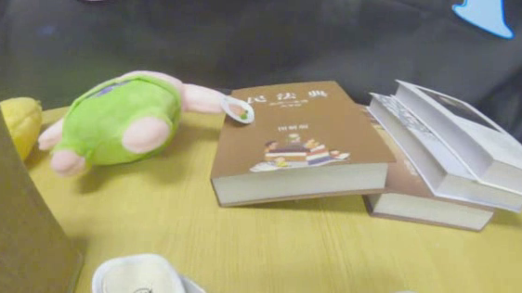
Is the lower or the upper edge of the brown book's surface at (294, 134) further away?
the upper edge
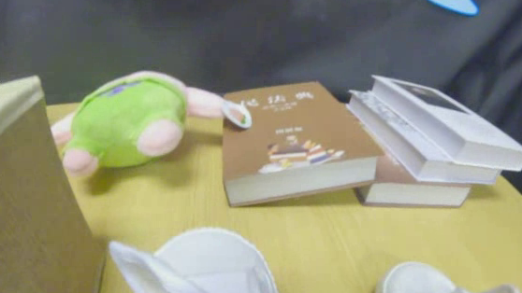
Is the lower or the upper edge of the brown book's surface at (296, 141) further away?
the upper edge
